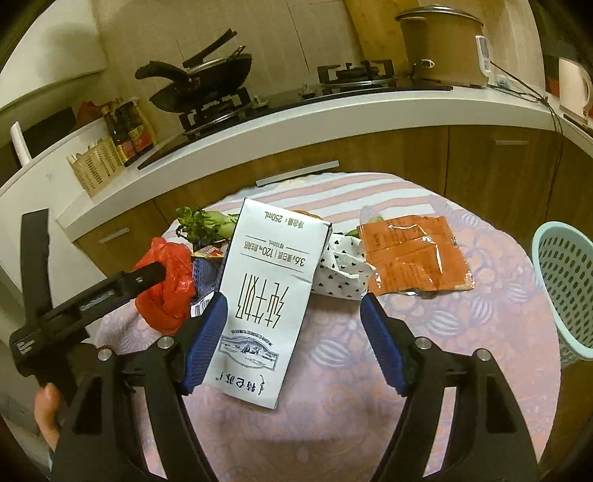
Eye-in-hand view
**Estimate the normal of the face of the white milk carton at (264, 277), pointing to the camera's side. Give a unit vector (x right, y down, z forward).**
[-0.08, -0.02, -1.00]

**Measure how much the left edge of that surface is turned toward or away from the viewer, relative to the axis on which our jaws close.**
Away by 5 degrees.

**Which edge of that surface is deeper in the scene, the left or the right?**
Left.

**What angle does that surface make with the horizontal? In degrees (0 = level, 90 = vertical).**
43 degrees.

